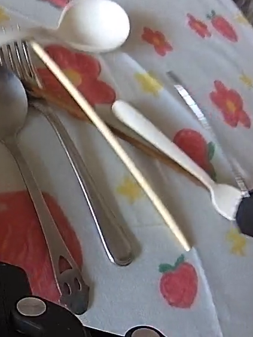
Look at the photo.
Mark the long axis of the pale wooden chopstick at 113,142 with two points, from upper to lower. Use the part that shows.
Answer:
28,39 and 188,250
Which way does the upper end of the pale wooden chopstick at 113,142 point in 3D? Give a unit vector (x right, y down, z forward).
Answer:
[-0.61, -0.79, -0.06]
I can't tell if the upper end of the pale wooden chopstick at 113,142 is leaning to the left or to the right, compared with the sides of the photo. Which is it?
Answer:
Left
